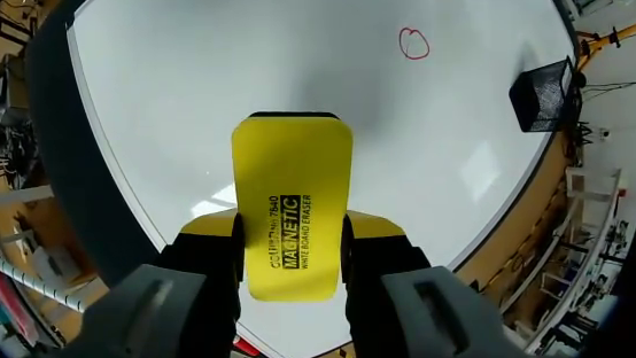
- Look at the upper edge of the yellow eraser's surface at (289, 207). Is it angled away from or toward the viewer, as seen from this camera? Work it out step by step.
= Normal (right, down, forward): (0.06, 0.32, -0.94)
Result: toward
